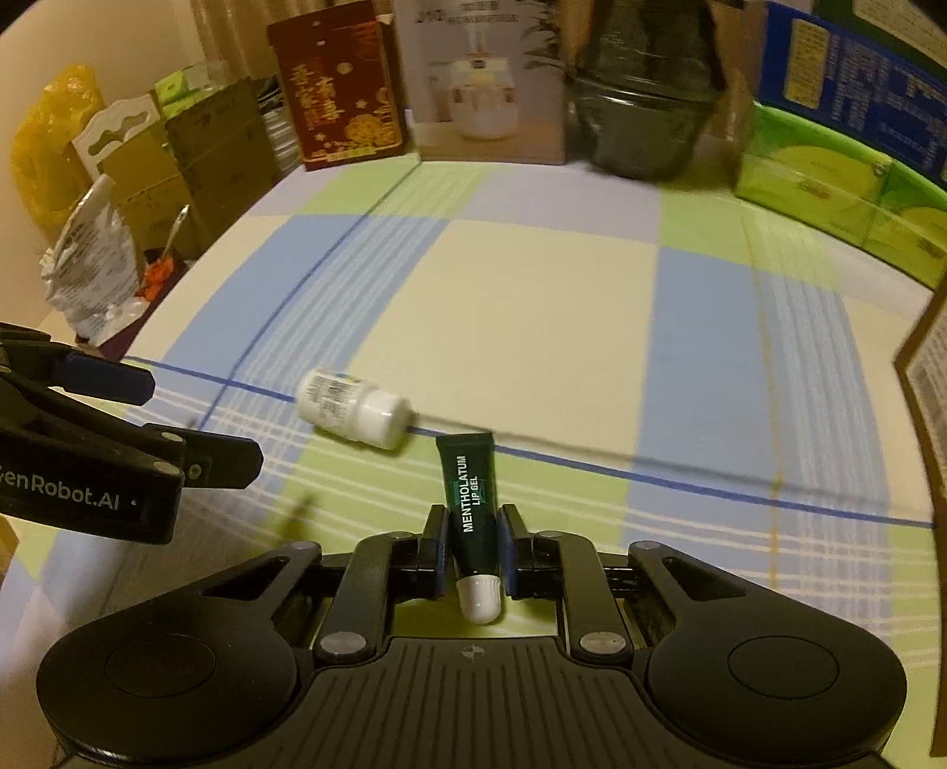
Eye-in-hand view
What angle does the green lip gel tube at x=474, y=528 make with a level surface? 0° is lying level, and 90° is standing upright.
9°
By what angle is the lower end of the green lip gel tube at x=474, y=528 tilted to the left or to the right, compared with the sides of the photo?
Right by 5°
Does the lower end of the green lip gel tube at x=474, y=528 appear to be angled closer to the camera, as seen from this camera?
Yep
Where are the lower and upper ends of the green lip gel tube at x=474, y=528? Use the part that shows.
x=483, y=623 and x=466, y=433
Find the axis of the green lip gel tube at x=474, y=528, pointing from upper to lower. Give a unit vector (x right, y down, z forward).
(0.09, 0.87, -0.48)
